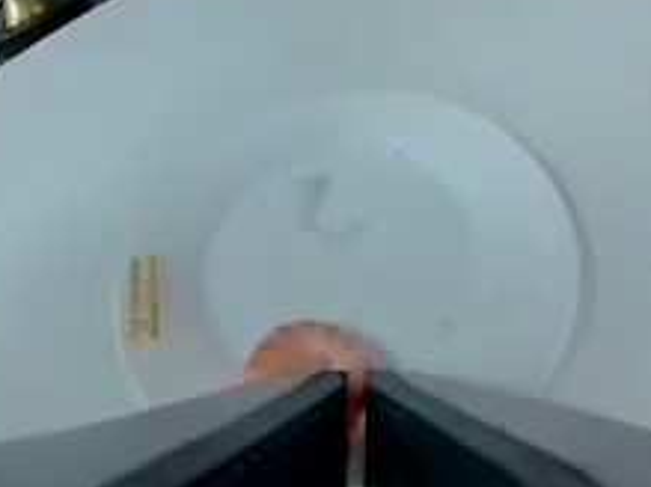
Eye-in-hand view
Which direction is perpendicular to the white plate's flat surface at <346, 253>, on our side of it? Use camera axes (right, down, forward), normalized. [-0.20, -0.51, -0.84]
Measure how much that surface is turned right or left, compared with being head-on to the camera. left by 11 deg
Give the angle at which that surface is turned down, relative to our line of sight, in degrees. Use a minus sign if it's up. -30
